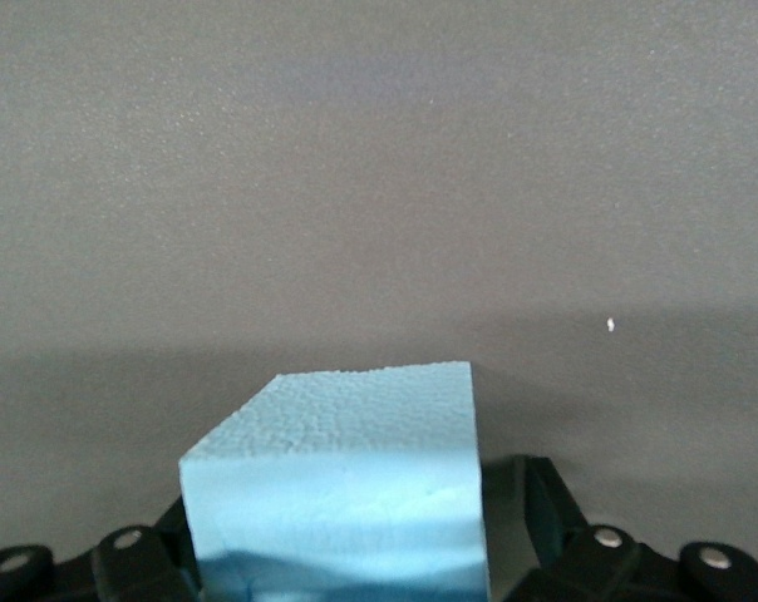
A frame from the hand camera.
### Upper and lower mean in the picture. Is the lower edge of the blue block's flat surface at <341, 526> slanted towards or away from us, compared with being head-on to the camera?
away from us

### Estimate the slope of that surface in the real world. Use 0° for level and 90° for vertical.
2°

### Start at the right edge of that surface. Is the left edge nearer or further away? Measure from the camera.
further away

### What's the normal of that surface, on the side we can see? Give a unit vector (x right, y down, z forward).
x=-0.12, y=0.16, z=-0.98

